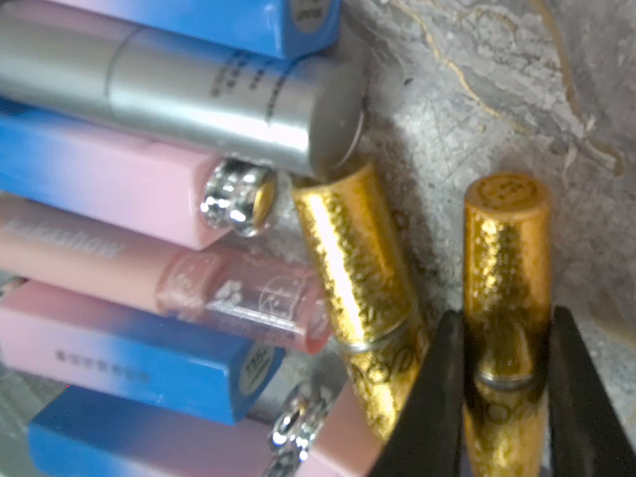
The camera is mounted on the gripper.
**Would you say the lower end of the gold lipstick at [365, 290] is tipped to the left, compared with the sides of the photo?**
No.

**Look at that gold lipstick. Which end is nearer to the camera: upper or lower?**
Upper.

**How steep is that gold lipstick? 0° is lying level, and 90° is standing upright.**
1°.

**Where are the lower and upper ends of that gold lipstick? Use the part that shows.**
[404, 429] and [331, 169]

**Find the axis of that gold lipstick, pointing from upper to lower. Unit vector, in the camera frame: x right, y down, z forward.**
(0.31, 0.87, 0.38)

